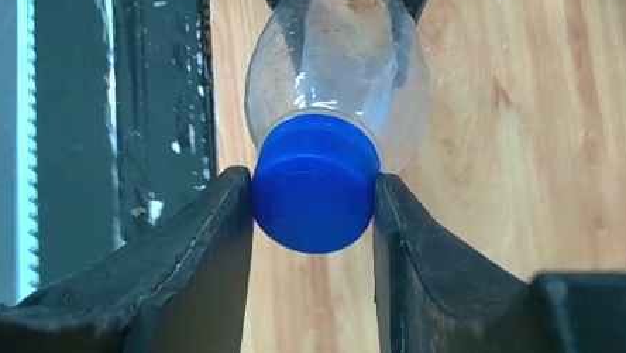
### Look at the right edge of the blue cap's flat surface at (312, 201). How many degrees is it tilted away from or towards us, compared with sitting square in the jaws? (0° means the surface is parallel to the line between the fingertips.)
0°

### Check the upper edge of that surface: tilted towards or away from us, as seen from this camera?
towards us

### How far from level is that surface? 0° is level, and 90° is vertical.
36°

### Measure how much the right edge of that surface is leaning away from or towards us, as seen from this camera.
towards us by 3°

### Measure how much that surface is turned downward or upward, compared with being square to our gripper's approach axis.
upward by 25°

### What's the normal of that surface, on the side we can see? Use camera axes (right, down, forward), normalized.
[-0.04, 0.52, -0.85]

